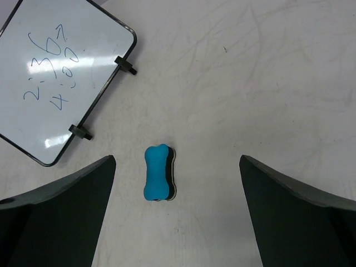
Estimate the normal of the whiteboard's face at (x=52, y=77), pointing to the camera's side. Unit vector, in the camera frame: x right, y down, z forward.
[0.00, 0.04, -1.00]
